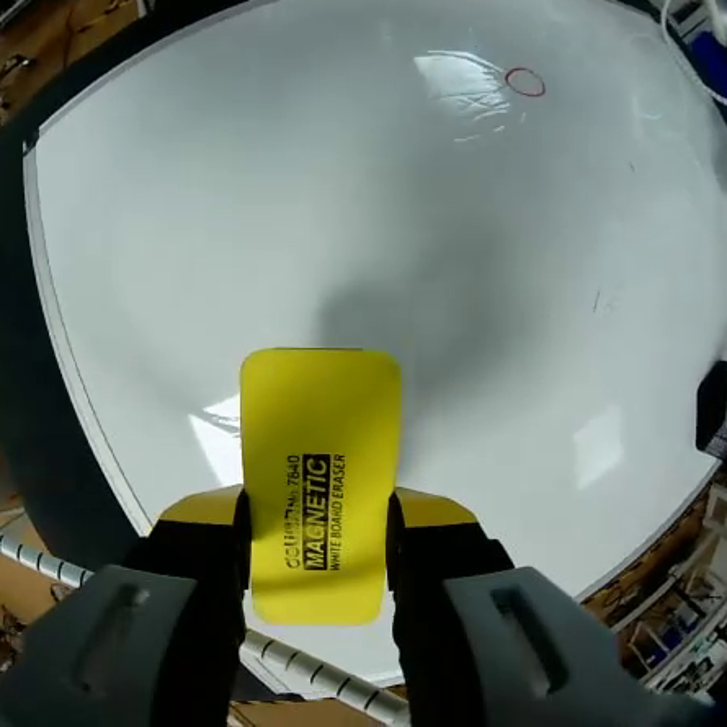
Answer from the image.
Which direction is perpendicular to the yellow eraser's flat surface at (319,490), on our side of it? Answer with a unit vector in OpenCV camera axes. x=0.13, y=0.03, z=-0.99
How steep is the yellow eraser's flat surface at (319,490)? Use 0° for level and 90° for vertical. 6°
